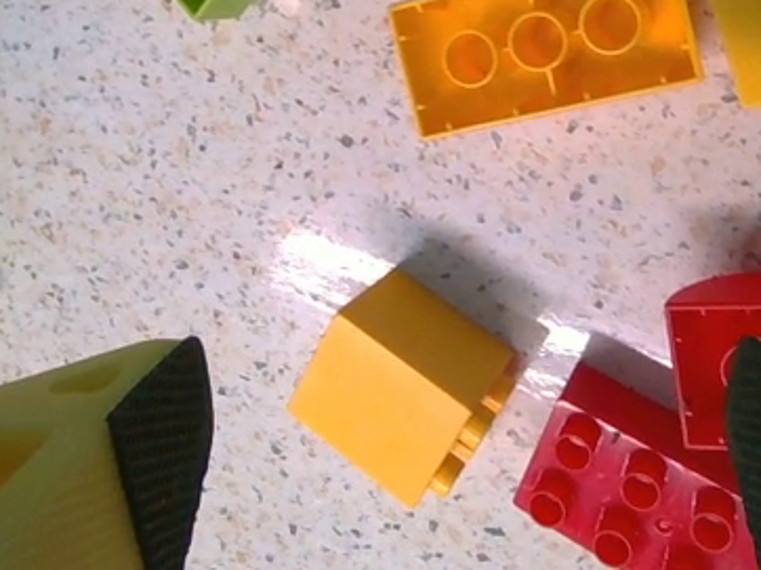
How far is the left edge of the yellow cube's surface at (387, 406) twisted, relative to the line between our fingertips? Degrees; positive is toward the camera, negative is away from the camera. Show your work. Normal (right, down, forward): (-0.44, 0.33, -0.84)
Line between the fingertips: (0.99, 0.00, -0.10)
Result: -21
